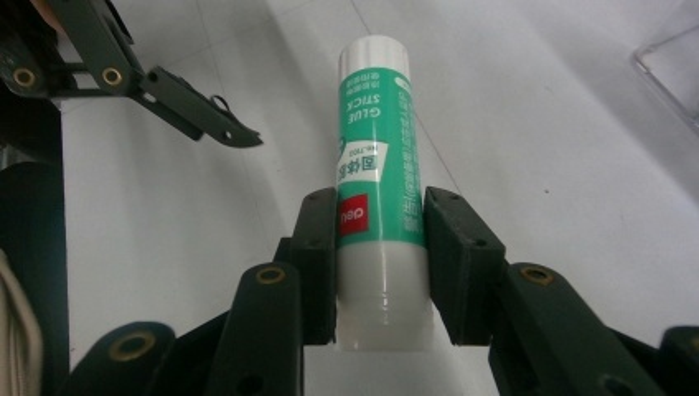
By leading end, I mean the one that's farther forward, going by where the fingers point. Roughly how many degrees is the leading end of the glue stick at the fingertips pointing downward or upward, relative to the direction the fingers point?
upward by 57°
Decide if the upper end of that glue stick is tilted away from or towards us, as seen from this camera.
away from us
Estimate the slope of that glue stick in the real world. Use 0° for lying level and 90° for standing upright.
4°
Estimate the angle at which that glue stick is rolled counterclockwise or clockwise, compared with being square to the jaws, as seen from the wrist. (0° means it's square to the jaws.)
counterclockwise by 2°
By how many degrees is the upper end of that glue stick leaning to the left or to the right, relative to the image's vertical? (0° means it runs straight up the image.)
to the left by 3°
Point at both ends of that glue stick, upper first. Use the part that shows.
(x=371, y=36) and (x=385, y=349)
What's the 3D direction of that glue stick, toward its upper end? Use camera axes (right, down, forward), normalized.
[-0.02, -0.96, 0.28]
